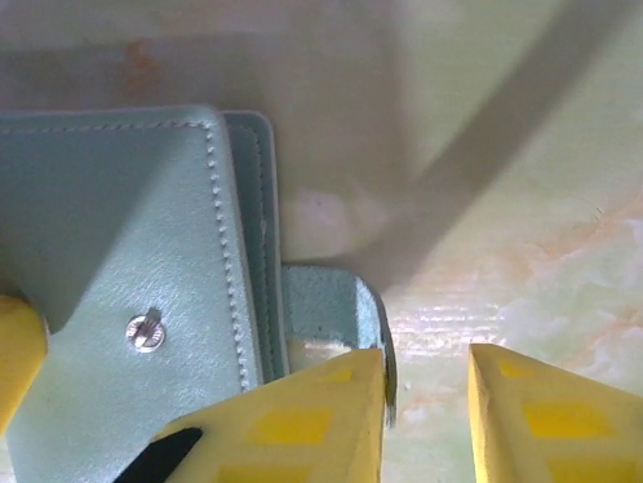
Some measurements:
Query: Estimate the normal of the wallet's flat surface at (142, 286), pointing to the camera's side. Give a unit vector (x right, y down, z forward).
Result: (-0.18, 0.40, -0.90)
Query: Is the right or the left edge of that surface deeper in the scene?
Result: the left edge
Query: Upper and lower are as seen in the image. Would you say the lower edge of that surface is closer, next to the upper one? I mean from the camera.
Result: no
